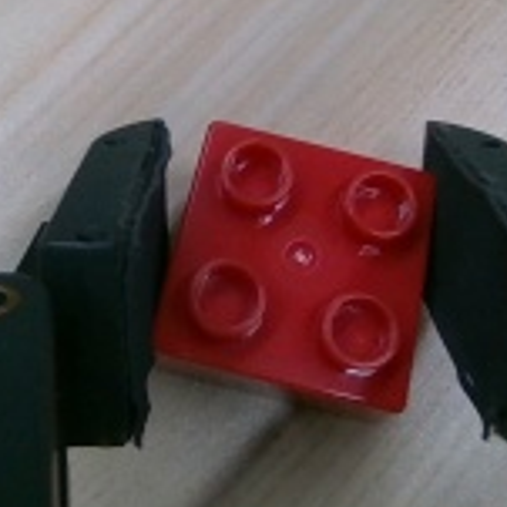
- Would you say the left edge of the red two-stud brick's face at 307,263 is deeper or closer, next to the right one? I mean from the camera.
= Closer.
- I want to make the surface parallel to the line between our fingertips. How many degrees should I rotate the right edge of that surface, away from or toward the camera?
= Turn it toward the camera by 3 degrees.
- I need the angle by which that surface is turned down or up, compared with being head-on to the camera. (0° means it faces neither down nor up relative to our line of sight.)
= Up by 11 degrees.
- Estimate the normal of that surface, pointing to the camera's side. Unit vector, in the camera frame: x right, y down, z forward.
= x=0.08, y=-0.19, z=-0.98
